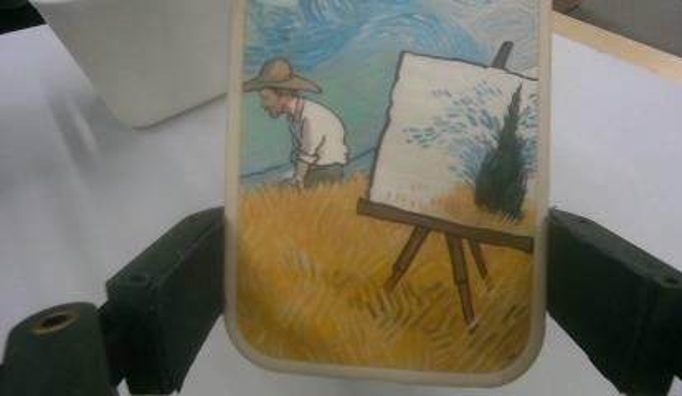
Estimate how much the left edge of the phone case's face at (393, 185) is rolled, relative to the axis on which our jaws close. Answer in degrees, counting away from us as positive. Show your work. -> Normal (right, down, forward): [-0.03, 0.01, -1.00]
Line between the fingertips: [1.00, 0.01, -0.02]
Result: 1
